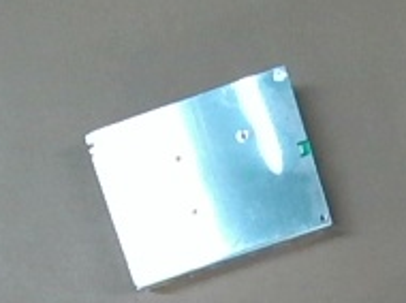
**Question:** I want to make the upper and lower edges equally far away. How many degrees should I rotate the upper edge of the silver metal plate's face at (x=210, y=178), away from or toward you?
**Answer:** Turn it 8 degrees toward me.

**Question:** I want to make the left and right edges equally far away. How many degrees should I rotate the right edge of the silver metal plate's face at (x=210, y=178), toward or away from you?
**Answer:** Turn it 6 degrees away from me.

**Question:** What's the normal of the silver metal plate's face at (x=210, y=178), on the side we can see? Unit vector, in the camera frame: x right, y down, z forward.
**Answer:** (-0.11, -0.16, -0.98)

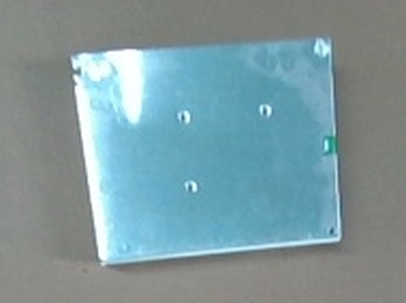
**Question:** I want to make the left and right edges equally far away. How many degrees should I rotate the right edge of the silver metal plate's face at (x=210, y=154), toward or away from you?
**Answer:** Turn it 7 degrees toward me.

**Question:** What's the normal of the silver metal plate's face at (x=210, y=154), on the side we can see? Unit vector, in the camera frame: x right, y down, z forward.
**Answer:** (0.12, -0.08, -0.99)

